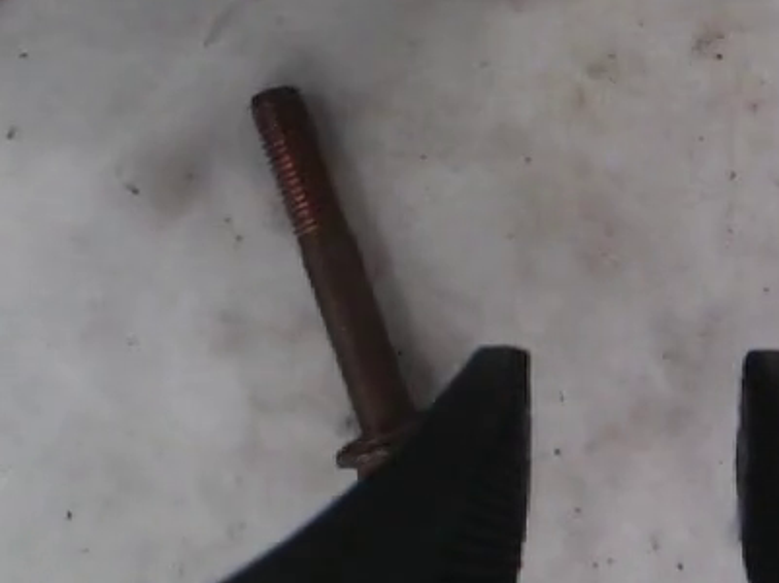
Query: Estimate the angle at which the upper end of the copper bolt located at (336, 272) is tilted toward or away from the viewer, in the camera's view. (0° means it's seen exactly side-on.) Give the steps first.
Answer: Ends: upper (271, 88); lower (400, 457)
Axis, lower to upper (right, down, forward): (-0.34, -0.94, -0.05)
Result: 1° toward the viewer
